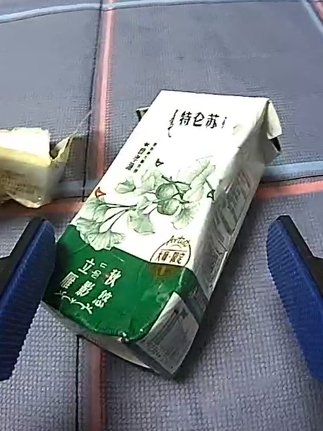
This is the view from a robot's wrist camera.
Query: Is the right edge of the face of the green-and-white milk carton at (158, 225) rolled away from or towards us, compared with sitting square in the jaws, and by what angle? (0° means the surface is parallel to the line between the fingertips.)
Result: towards by 13 degrees
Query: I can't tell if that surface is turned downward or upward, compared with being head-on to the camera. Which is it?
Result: up
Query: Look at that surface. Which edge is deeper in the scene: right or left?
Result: left
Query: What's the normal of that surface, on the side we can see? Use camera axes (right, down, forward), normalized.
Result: [-0.22, -0.56, -0.80]
